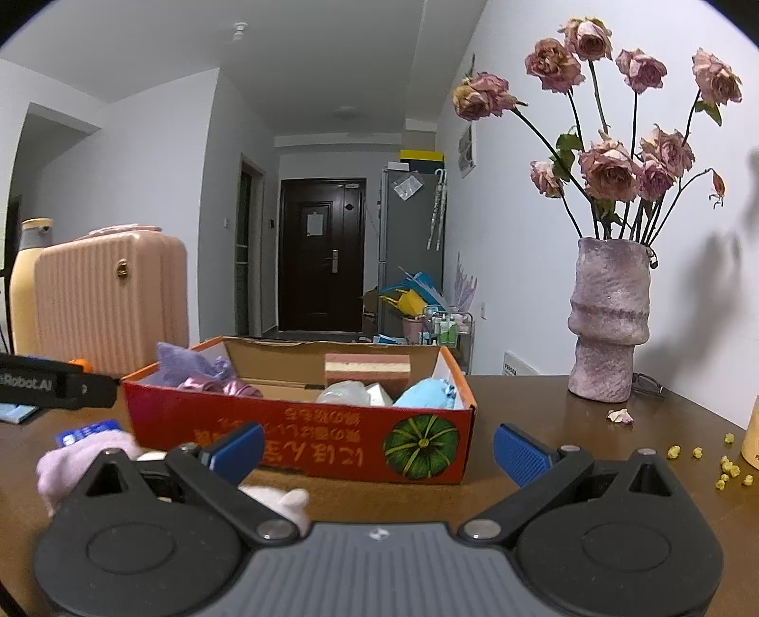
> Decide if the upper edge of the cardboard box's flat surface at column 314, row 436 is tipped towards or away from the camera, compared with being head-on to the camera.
towards
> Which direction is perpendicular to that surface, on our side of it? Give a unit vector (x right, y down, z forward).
x=-0.06, y=0.15, z=-0.99
